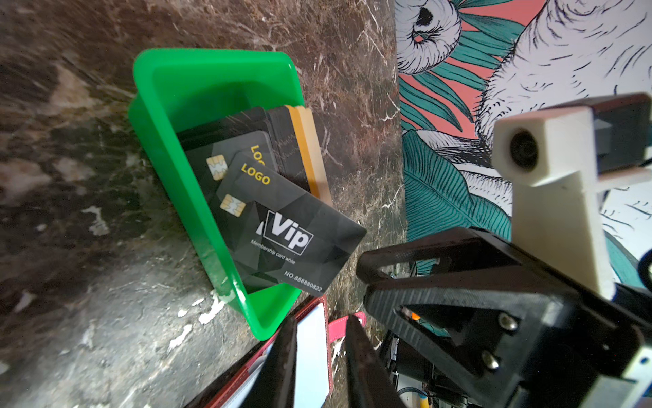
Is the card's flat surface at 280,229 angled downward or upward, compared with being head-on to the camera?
down

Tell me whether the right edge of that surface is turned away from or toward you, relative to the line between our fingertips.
away

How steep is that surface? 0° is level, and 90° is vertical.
50°

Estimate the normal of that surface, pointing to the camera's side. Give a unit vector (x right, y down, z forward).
x=0.20, y=0.31, z=-0.93

